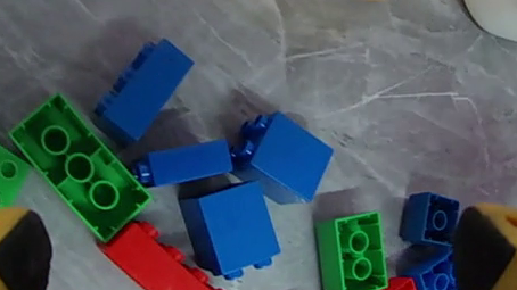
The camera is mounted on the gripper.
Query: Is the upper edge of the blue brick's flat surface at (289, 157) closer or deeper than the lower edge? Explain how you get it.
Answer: Normal (right, down, forward): x=0.45, y=-0.14, z=-0.88
Result: deeper
